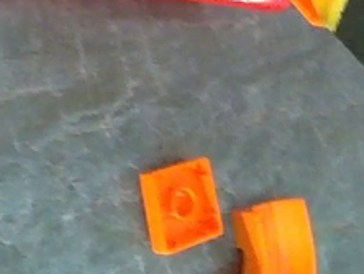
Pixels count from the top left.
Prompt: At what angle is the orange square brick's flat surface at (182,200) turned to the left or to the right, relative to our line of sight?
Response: 34 degrees to the right

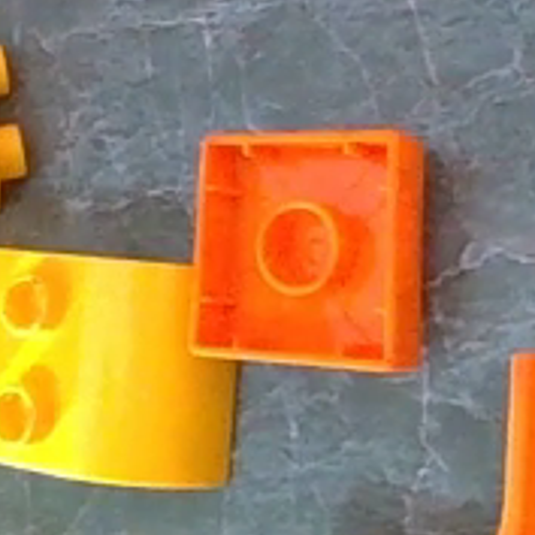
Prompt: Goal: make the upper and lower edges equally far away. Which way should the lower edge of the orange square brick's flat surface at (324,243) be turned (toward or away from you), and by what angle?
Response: turn it 5 degrees away from me

